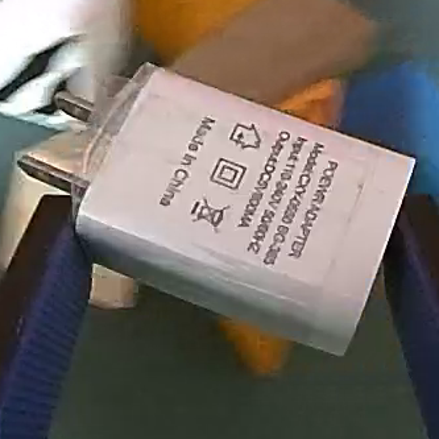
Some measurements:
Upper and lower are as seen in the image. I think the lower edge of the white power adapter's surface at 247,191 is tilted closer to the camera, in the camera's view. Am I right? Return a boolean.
true
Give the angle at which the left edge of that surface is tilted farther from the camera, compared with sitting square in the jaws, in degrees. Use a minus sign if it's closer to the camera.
-1
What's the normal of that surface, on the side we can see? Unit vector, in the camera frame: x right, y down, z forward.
[0.00, -0.35, -0.94]
